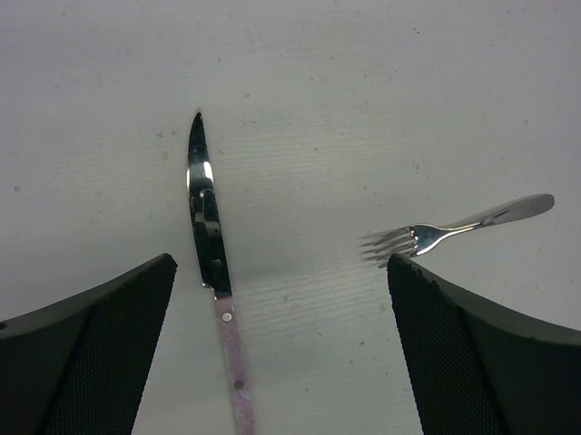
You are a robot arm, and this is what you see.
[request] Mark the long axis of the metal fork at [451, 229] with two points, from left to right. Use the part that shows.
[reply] [364, 253] and [555, 200]
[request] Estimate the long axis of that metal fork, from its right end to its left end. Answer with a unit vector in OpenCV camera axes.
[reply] x=-0.96, y=0.23, z=-0.18
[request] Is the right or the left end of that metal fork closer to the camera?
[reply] left
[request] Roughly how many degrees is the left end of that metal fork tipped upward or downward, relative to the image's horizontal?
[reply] 16 deg down
